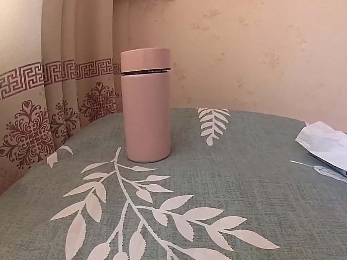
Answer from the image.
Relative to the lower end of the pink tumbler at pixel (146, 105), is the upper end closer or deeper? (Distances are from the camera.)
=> closer
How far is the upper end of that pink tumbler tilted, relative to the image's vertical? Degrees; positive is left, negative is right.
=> 2
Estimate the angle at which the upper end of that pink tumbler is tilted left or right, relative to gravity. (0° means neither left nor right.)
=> left by 1 degree
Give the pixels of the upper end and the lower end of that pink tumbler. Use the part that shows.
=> (145, 48) and (150, 162)
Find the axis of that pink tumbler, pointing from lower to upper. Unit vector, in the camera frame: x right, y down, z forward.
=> x=-0.01, y=-0.95, z=-0.31
